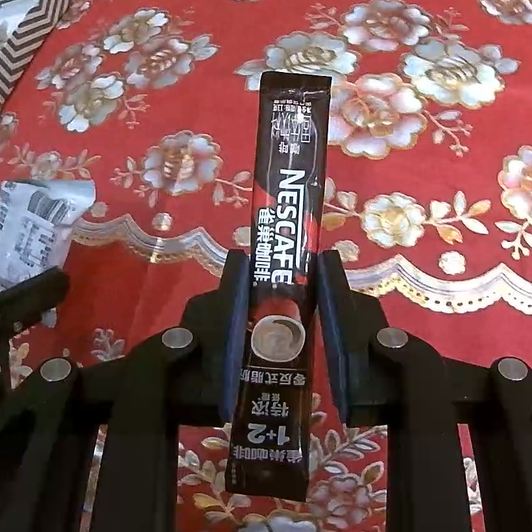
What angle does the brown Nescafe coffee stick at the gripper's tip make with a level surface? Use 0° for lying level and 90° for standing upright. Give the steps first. Ends: upper (293, 73); lower (269, 499)
Axis, lower to upper (right, down, forward): x=0.06, y=-0.99, z=0.12
Up: x=-0.23, y=-0.25, z=-0.94
Result: 7°
